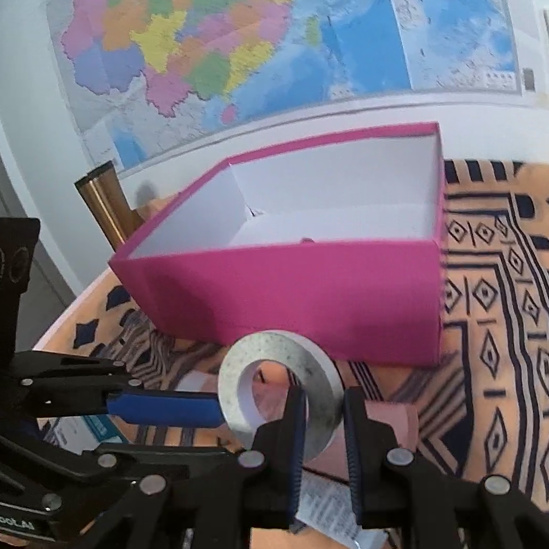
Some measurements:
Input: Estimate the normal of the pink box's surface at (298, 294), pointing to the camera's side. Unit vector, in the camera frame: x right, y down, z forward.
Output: [-0.40, 0.65, -0.65]
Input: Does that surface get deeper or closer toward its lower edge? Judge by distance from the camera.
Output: Deeper
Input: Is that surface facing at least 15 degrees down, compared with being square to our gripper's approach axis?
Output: Yep
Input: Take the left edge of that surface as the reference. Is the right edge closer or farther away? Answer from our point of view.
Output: Closer
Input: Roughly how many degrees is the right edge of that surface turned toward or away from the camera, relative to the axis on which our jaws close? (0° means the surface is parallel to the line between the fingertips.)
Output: 18 degrees toward
